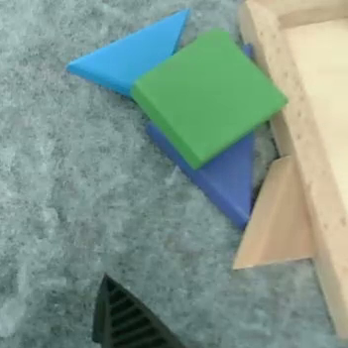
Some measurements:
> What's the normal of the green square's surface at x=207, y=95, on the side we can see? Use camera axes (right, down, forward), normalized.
x=0.23, y=-0.35, z=-0.91
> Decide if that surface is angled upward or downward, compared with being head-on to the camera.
Upward.
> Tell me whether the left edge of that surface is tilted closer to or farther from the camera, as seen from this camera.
Closer to the camera.
